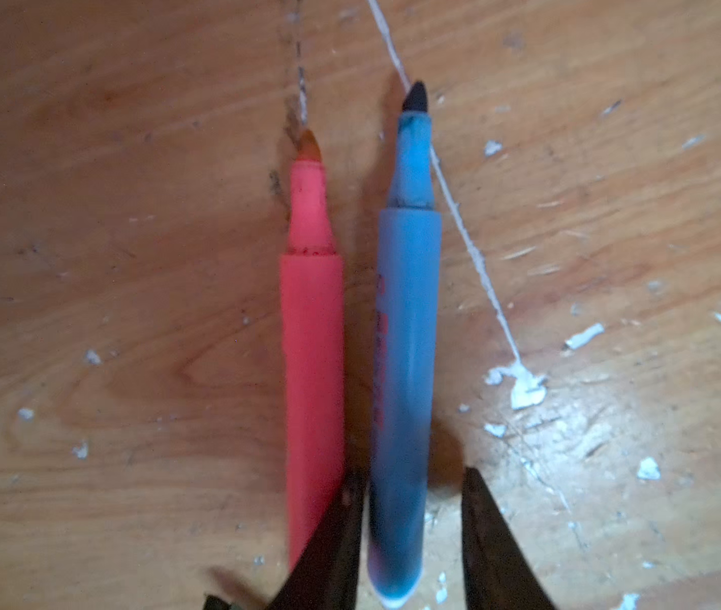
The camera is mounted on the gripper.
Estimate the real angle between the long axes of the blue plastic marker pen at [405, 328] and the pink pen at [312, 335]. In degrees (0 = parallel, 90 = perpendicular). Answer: 2 degrees
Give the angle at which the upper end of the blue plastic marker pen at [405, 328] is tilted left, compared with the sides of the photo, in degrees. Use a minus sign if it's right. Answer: -2
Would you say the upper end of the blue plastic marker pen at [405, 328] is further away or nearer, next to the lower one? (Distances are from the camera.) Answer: Nearer
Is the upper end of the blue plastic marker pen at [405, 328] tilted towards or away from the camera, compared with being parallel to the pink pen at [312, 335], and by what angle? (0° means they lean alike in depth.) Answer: 0 degrees
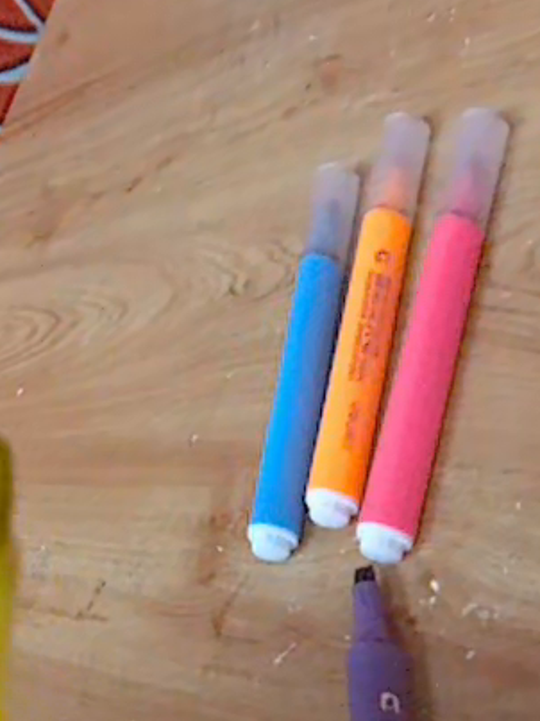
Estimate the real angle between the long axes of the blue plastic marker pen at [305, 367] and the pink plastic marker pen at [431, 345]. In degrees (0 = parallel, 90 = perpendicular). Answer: 7 degrees
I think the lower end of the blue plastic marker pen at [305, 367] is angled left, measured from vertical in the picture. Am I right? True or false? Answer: True
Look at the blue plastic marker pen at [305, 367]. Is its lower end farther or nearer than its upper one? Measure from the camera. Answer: Nearer
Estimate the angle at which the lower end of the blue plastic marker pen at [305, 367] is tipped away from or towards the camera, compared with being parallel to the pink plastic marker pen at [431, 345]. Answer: 6 degrees towards
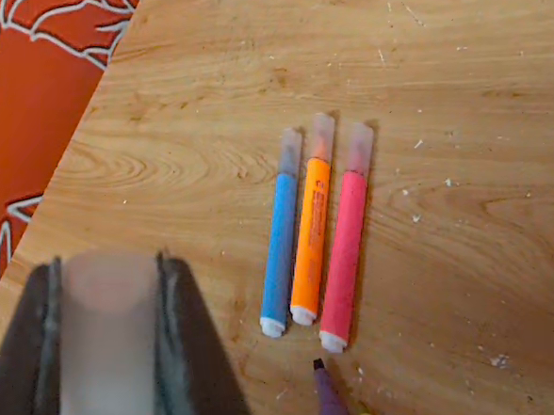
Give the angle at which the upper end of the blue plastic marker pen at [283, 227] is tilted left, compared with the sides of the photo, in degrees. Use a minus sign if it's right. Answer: -6
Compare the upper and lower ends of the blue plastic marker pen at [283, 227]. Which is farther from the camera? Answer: Upper
